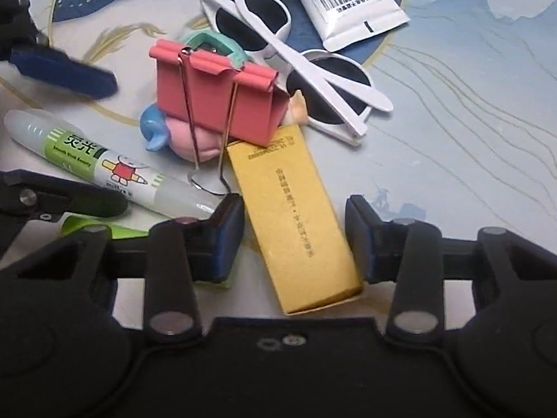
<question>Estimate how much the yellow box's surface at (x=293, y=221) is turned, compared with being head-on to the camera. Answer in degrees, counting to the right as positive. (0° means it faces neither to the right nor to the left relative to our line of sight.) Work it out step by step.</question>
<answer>Normal (right, down, forward): x=-0.08, y=-0.30, z=-0.95
Result: -3</answer>
